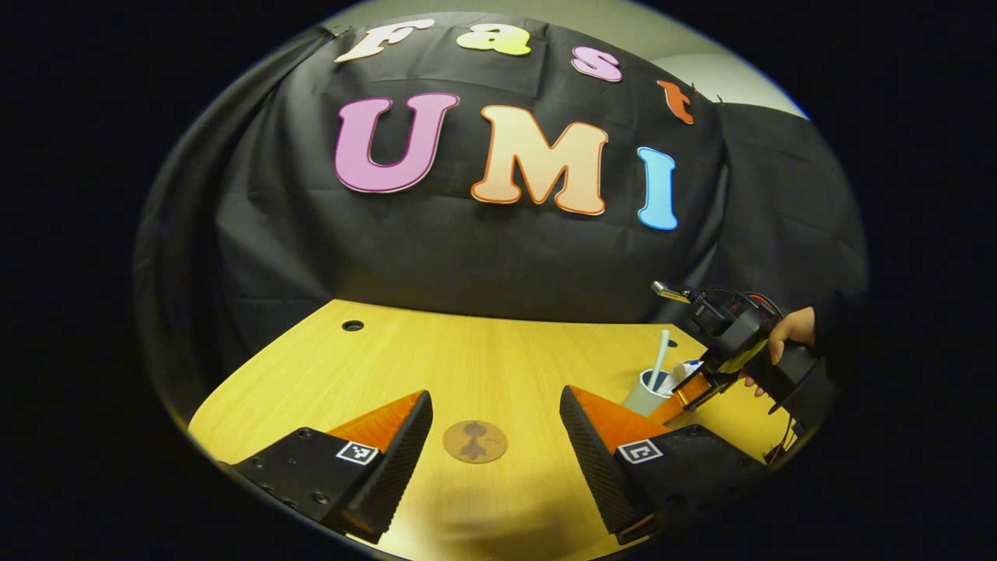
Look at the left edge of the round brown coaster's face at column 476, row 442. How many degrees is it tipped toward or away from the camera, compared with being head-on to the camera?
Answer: 5 degrees toward the camera
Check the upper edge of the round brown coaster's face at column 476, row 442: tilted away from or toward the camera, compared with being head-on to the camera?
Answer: Away from the camera
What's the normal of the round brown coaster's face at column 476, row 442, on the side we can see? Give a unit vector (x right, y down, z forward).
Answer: x=0.13, y=-0.95, z=-0.29
